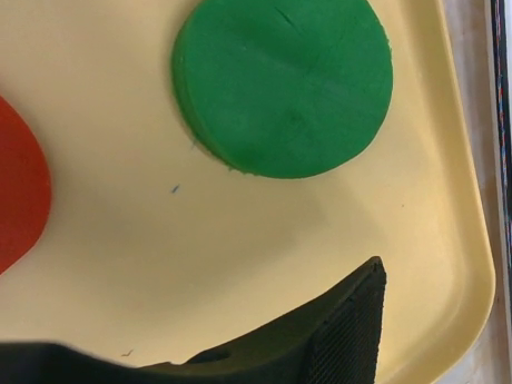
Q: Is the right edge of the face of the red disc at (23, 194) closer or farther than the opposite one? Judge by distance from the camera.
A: Farther.
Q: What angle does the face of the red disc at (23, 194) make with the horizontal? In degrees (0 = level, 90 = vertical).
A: 7 deg.
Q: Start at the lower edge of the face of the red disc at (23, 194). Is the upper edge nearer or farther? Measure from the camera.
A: Nearer.
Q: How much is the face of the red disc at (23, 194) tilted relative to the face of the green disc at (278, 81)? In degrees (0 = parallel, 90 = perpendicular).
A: 5 deg.
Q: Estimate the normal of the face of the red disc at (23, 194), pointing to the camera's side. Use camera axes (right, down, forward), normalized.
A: x=0.44, y=0.26, z=-0.86
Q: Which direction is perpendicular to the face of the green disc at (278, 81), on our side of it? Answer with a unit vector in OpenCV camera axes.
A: x=0.36, y=0.26, z=-0.90
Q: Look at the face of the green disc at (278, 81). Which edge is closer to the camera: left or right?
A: Left.
